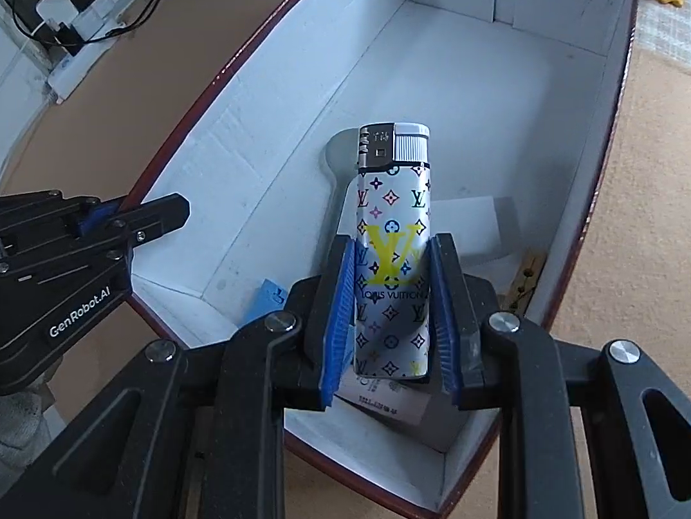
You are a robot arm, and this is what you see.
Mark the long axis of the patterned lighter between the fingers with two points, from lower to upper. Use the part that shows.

(388, 378) and (395, 123)

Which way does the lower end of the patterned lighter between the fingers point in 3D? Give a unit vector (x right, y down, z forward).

x=-0.04, y=1.00, z=0.00

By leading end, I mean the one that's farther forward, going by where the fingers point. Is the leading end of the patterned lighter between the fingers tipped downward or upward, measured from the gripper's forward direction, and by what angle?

58 degrees upward

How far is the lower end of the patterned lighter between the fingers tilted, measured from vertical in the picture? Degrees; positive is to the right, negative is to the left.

-1

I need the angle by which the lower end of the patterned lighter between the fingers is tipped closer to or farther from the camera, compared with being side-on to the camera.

2 degrees closer to the camera

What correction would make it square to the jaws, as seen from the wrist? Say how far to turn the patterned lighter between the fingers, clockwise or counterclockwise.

turn it 2 degrees counterclockwise

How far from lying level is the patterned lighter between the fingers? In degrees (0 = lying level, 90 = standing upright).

13 degrees

